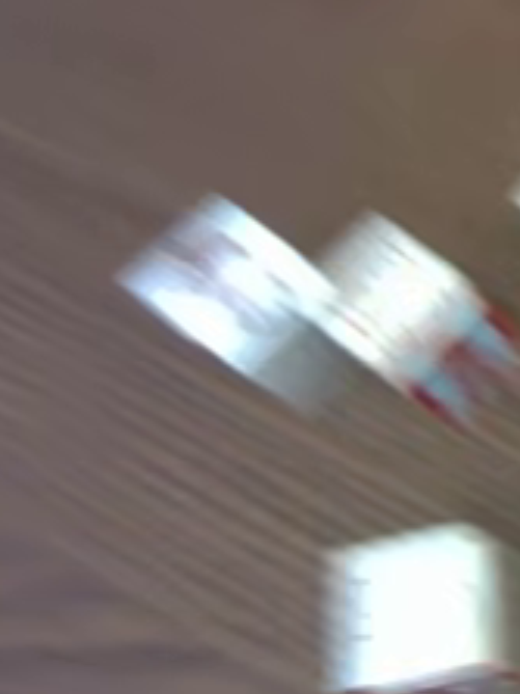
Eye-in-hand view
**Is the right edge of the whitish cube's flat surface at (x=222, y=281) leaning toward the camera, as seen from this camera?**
Yep

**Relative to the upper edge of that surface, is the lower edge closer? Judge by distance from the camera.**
Yep

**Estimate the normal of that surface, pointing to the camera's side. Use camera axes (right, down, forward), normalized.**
x=-0.57, y=-0.38, z=-0.73

